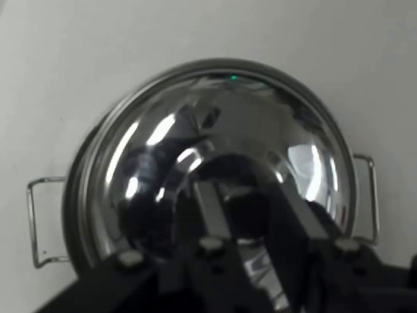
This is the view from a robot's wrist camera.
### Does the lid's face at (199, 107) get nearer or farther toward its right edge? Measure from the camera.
Farther

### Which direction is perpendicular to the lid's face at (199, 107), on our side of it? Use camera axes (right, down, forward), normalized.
(0.20, -0.04, -0.98)

